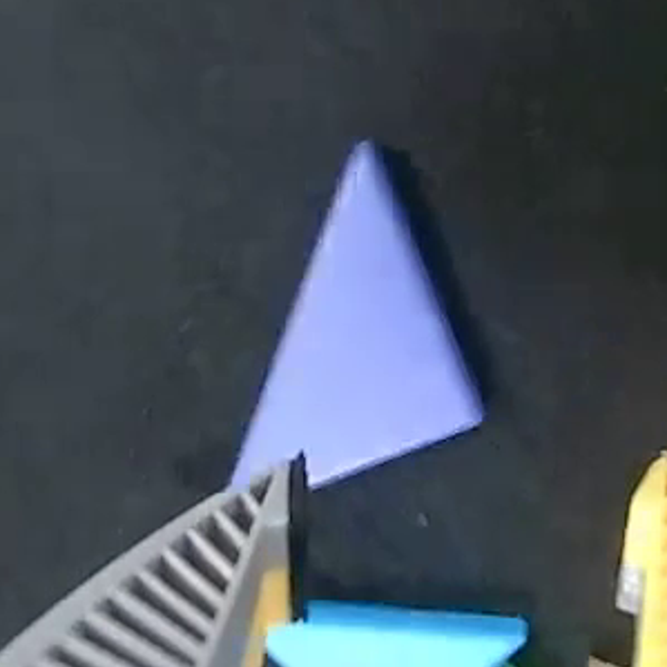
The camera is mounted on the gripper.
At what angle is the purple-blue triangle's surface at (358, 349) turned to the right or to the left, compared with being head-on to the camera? 11 deg to the left.
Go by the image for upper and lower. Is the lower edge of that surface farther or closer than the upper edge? Farther.
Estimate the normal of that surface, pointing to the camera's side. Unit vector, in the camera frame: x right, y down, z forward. x=-0.22, y=0.14, z=-0.97
